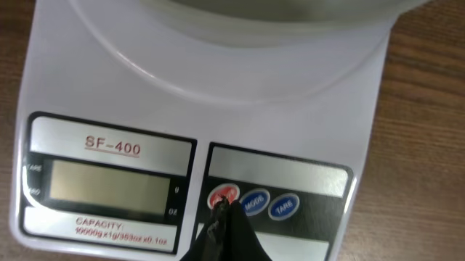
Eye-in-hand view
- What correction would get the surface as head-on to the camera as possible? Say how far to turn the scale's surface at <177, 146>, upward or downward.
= Turn it 11° up.
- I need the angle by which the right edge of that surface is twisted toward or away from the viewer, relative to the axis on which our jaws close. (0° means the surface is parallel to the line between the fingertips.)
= 5° away.
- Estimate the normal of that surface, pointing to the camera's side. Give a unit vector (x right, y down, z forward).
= (0.08, 0.12, -0.99)
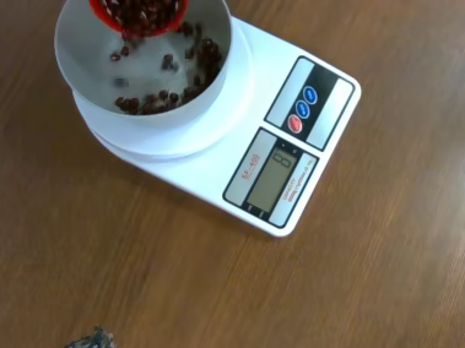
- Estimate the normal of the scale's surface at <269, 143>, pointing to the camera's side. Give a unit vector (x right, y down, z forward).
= (-0.04, -0.24, -0.97)
